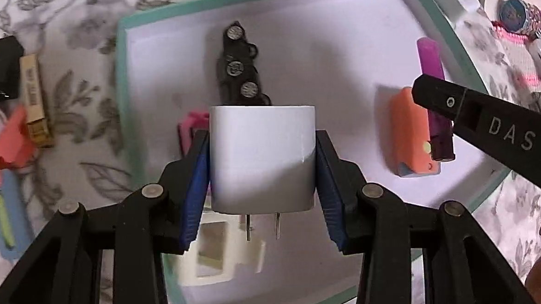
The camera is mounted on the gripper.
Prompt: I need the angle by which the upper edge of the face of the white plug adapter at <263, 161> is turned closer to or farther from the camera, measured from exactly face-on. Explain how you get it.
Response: Normal (right, down, forward): x=0.16, y=0.07, z=-0.99
Result: 6° closer.

